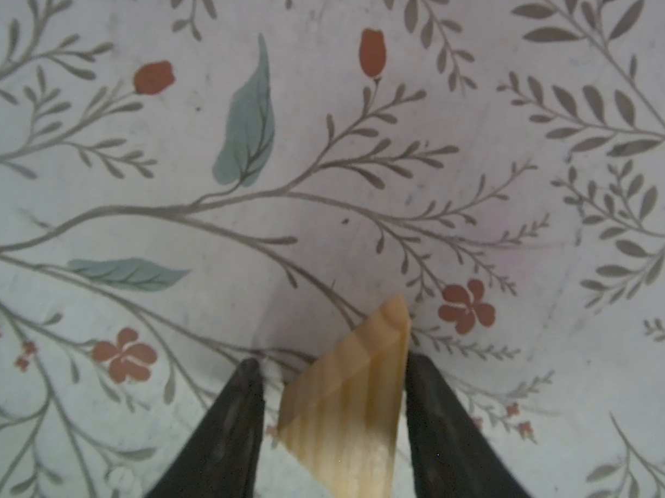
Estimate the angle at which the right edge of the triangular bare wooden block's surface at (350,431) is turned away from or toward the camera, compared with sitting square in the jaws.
Toward by 1 degree
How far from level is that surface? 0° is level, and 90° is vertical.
4 degrees
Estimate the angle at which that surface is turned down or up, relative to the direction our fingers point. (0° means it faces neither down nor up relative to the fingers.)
Up by 19 degrees
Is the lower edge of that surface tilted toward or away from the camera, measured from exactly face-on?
Away
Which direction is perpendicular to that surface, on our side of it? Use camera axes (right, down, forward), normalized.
(-0.02, 0.32, -0.95)
